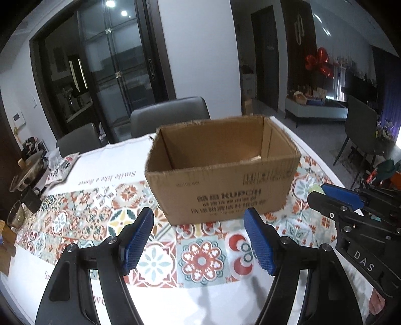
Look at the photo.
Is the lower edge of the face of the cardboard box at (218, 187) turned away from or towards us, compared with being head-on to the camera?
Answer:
Away from us
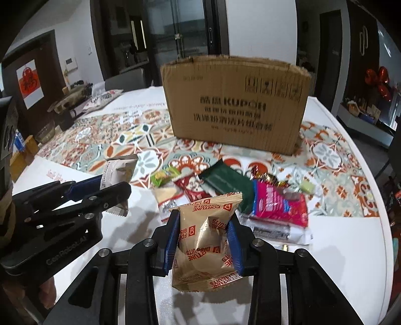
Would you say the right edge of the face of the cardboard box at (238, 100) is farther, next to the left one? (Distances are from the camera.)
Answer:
Nope
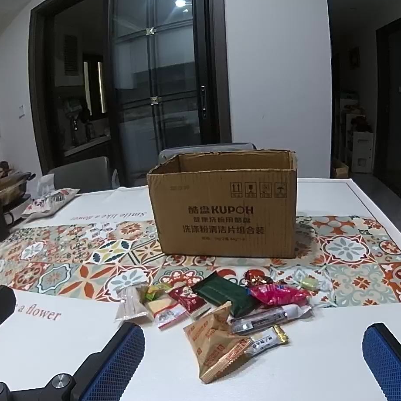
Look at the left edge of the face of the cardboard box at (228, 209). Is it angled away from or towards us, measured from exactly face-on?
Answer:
Away from us
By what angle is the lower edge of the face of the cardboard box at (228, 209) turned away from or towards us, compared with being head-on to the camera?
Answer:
26° away from us
